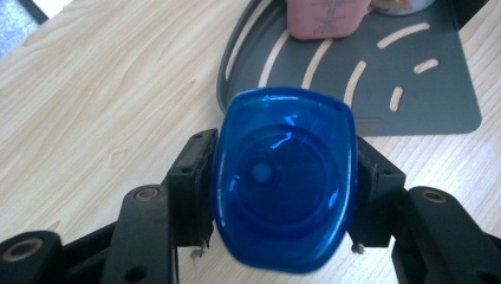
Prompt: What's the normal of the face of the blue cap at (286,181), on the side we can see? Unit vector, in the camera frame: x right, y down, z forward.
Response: x=-0.09, y=-0.21, z=-0.97

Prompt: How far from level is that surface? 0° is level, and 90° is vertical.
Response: 4 degrees.

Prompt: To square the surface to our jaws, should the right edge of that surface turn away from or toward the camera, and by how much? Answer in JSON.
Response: {"turn": "away", "degrees": 5}

